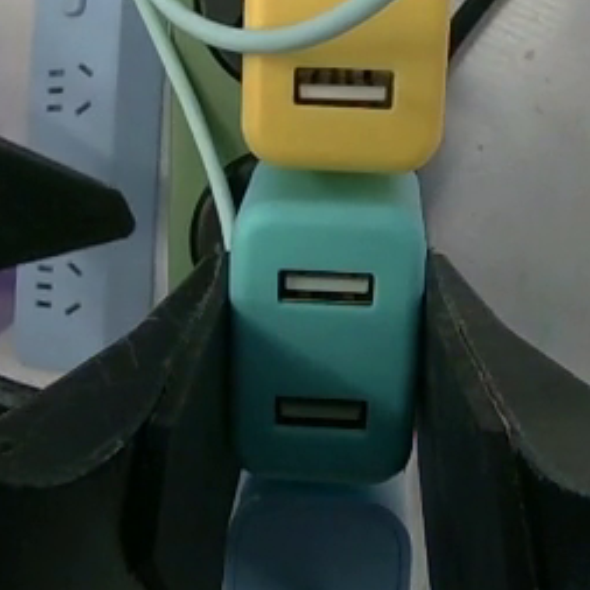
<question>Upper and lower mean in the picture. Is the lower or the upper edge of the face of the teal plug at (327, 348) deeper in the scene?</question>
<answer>lower</answer>
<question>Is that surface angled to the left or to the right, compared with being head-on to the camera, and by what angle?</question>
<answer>left by 1°</answer>
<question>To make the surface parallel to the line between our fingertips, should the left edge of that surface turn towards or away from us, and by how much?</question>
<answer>0°</answer>
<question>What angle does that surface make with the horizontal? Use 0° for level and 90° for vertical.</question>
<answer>32°</answer>
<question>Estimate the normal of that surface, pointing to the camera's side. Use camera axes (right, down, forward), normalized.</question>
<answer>(-0.05, 0.32, -0.95)</answer>
